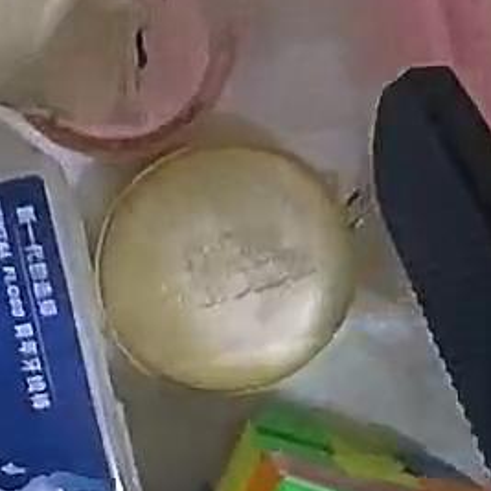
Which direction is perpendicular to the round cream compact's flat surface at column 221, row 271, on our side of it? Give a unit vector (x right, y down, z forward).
[0.13, 0.09, -0.99]
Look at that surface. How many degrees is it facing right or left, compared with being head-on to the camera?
Right by 6 degrees.
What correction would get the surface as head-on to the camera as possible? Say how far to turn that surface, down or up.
Turn it up by 7 degrees.
